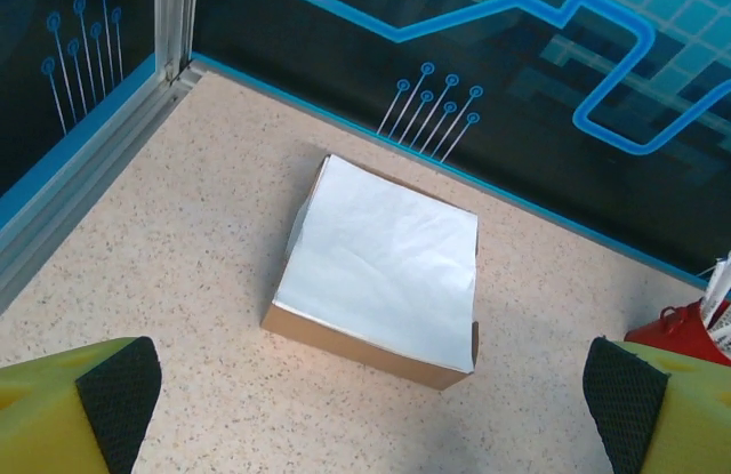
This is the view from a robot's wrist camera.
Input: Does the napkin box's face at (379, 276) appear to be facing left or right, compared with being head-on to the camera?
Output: right
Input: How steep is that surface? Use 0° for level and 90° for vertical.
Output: 0 degrees
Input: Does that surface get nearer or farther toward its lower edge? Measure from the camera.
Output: nearer
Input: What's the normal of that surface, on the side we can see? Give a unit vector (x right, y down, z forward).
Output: [0.34, -0.52, -0.78]
